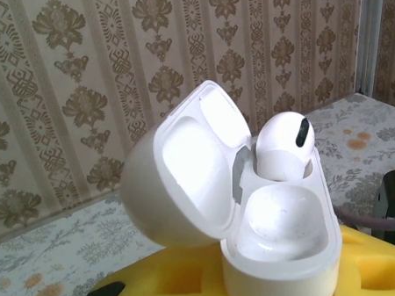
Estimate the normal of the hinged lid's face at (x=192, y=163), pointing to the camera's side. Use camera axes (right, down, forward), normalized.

(0.78, -0.49, -0.39)

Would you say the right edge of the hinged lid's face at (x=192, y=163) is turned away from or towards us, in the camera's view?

away

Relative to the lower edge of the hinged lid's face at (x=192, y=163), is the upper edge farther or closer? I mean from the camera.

farther

